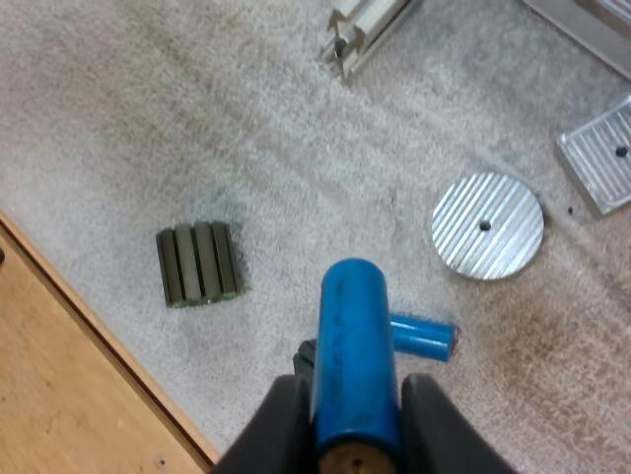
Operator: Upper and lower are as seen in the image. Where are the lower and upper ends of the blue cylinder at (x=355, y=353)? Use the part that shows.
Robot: (x=356, y=454) and (x=355, y=259)
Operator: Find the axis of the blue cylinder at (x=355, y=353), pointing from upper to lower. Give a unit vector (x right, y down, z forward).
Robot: x=-0.06, y=0.41, z=-0.91
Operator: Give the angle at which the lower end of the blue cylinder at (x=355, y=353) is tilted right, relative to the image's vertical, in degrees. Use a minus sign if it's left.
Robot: 0
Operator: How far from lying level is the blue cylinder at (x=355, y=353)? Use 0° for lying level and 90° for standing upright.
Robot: 55 degrees
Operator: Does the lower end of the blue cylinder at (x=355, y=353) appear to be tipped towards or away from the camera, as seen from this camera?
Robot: towards the camera
